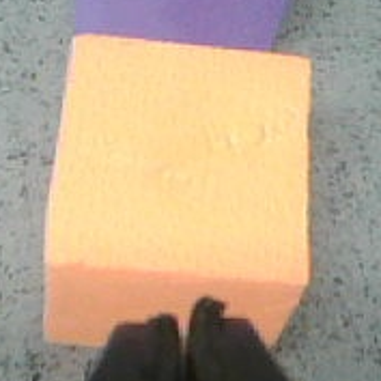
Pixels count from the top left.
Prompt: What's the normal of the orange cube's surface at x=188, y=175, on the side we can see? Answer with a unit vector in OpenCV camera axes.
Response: x=0.09, y=-0.40, z=-0.91

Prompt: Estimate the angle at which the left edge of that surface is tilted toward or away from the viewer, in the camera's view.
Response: 6 degrees toward the viewer

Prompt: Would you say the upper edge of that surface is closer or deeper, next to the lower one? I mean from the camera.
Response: deeper

